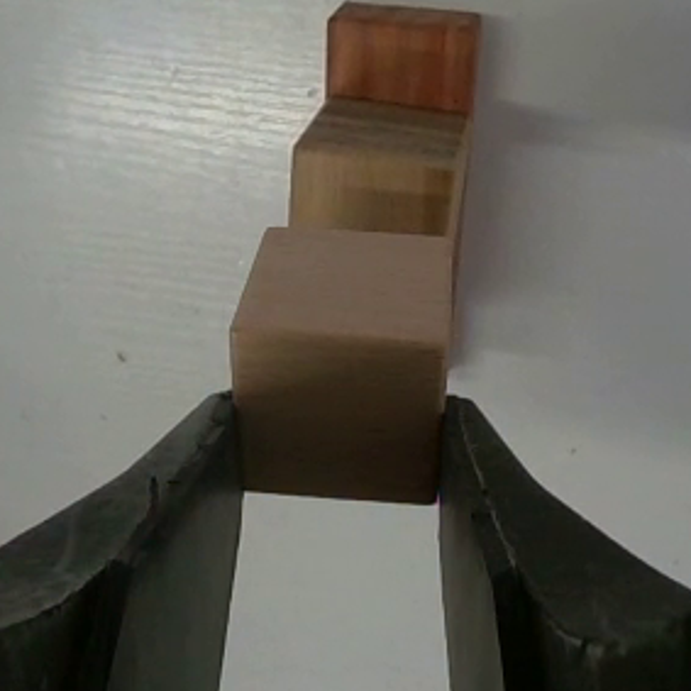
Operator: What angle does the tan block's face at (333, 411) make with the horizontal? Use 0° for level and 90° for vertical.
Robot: 6°
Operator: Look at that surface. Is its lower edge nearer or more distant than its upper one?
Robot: more distant
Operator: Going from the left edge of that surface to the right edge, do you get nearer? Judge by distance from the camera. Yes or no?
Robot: yes
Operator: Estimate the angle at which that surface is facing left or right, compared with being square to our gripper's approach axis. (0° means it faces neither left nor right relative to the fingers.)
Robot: left by 5°
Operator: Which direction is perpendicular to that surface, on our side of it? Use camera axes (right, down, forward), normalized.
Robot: x=-0.12, y=0.47, z=-0.88
